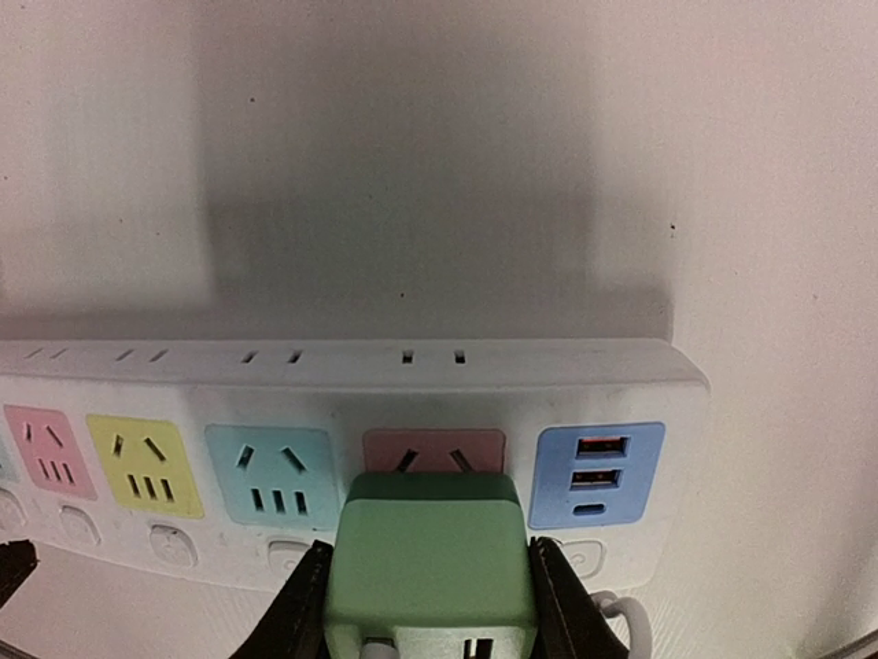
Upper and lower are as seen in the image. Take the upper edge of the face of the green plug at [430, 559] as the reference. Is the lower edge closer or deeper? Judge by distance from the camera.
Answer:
closer
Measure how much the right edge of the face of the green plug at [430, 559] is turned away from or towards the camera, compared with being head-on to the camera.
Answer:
away from the camera by 2°
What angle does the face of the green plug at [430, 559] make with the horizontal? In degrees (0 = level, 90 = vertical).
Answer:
87°
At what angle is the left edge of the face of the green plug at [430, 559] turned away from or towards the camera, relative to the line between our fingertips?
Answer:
towards the camera by 2°
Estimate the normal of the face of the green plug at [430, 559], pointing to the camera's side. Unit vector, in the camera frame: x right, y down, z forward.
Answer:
(0.03, -0.92, -0.39)
